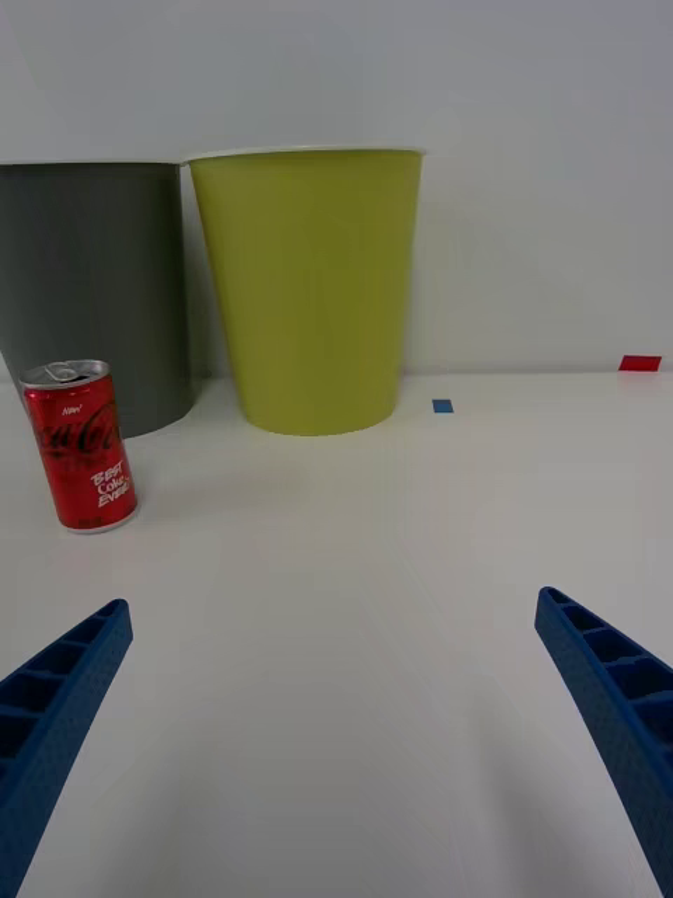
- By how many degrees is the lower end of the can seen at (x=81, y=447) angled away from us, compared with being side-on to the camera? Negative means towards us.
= 22
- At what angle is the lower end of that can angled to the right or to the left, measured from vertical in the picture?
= To the right by 14 degrees
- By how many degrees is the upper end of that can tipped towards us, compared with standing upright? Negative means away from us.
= 0
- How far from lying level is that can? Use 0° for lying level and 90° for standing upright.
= 90 degrees
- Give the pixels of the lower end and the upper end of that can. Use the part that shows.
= (x=102, y=530) and (x=61, y=361)
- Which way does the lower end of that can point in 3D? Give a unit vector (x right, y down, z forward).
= [0.02, 0.91, 0.42]
